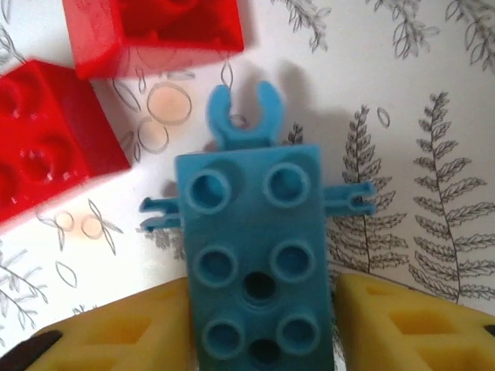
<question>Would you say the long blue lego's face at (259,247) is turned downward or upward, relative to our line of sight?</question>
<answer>Downward</answer>
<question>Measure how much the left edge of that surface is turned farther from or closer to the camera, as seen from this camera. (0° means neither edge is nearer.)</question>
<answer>0 degrees</answer>
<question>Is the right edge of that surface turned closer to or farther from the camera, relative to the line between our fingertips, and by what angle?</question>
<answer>Farther from the camera by 1 degree</answer>
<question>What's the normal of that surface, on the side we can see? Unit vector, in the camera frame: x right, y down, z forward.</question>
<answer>(-0.04, 0.15, -0.99)</answer>
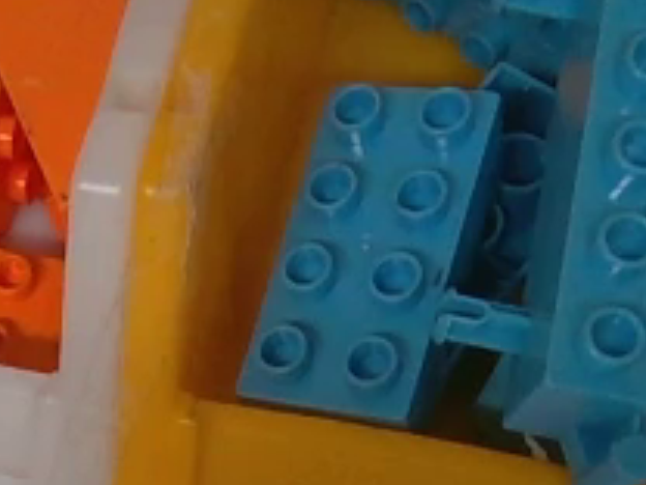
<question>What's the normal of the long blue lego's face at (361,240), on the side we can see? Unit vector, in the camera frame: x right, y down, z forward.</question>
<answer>(-0.15, -0.49, -0.86)</answer>
